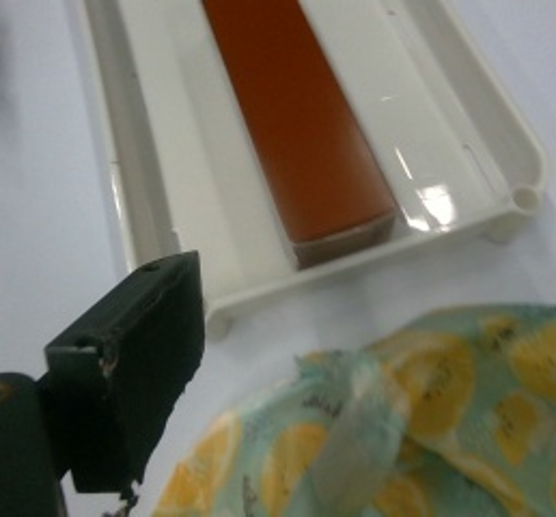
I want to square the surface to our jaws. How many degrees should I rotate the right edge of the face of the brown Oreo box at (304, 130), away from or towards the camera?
turn it 1 degree towards the camera
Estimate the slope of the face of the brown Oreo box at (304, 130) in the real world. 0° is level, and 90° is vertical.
1 degree
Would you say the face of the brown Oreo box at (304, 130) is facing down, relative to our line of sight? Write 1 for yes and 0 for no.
0
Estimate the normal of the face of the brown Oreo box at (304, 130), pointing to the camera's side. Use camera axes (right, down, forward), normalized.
x=-0.10, y=-0.36, z=-0.93
